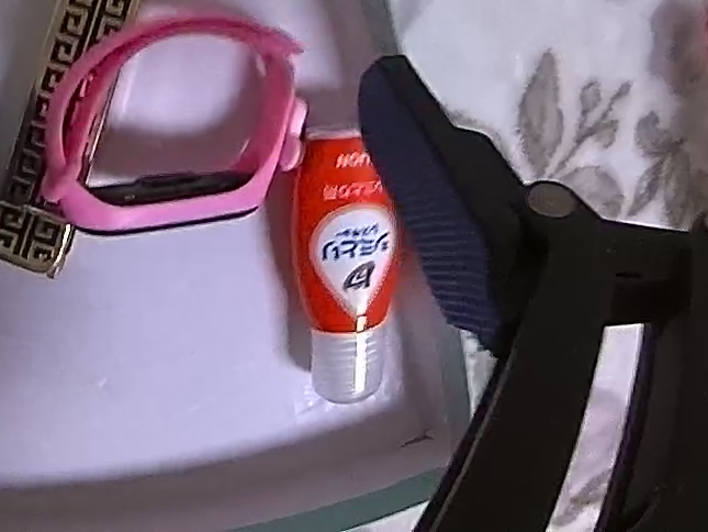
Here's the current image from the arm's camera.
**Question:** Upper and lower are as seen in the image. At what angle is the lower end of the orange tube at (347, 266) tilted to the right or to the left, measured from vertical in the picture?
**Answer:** 3° right

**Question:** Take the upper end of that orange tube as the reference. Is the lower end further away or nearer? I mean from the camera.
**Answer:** further away

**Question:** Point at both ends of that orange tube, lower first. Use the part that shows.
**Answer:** (352, 402) and (335, 129)

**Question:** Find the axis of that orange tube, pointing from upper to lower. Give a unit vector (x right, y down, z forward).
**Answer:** x=0.09, y=0.94, z=0.34

